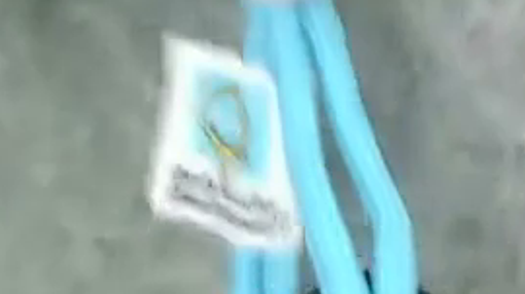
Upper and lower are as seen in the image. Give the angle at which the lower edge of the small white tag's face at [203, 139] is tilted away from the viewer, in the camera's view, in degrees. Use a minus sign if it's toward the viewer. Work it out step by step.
Normal (right, down, forward): [-0.06, -0.02, -1.00]
Result: -2

